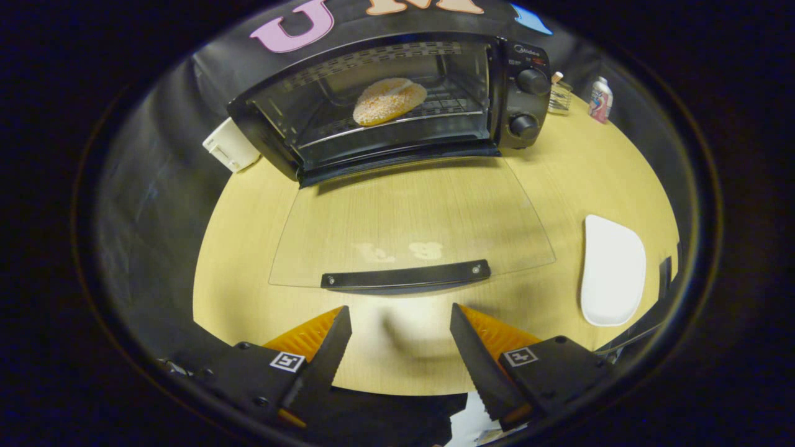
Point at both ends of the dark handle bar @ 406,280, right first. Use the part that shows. 490,270 and 320,284
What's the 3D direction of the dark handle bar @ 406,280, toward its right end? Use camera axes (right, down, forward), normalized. (0.93, -0.19, -0.32)
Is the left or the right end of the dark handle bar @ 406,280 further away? Left
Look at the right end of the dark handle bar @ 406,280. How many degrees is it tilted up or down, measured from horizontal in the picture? 5° up
